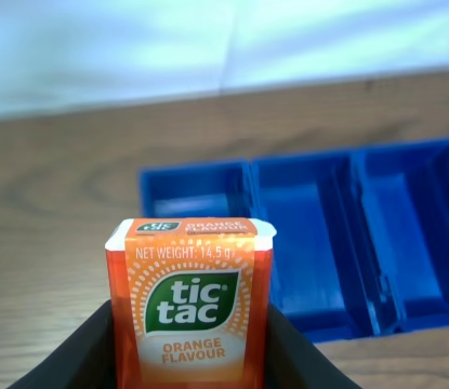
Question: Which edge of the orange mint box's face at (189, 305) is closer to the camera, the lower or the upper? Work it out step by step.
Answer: Normal (right, down, forward): [0.13, 0.22, -0.97]
Result: upper

